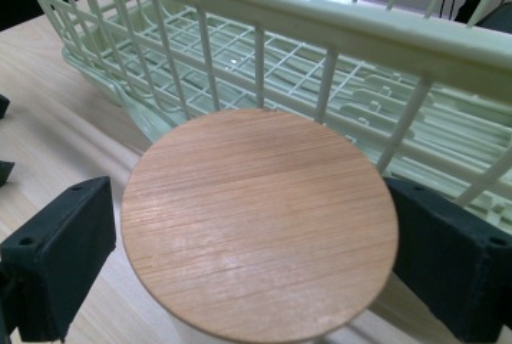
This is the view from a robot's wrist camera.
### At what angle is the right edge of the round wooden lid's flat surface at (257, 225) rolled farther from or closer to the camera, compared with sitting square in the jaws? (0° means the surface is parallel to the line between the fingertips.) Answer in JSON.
{"direction": "closer", "degrees": 3}

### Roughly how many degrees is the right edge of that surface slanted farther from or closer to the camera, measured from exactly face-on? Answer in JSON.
{"direction": "farther", "degrees": 5}

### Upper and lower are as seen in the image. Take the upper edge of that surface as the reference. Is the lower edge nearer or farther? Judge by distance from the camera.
Nearer

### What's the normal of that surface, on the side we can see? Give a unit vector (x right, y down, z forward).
[0.06, -0.65, -0.76]

